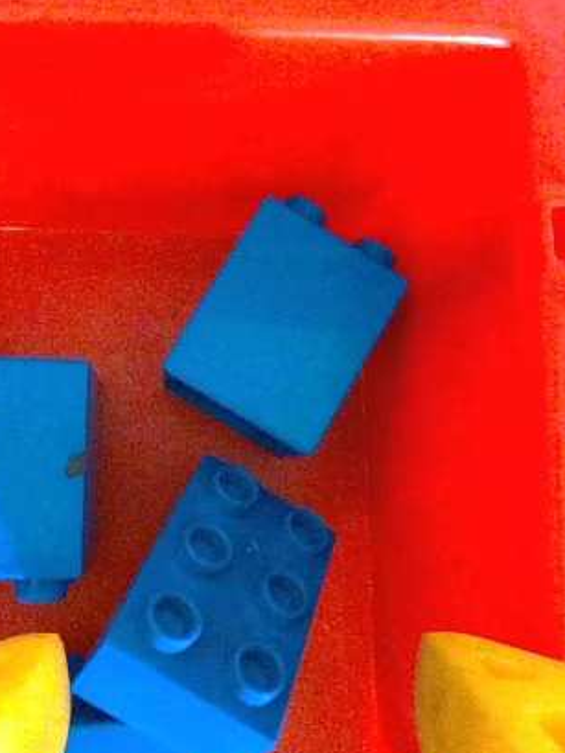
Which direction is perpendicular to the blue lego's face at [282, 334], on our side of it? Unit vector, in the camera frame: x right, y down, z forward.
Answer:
[0.14, -0.12, -0.98]
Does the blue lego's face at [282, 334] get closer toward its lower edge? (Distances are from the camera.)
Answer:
yes
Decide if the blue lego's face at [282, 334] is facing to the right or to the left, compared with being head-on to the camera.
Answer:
right
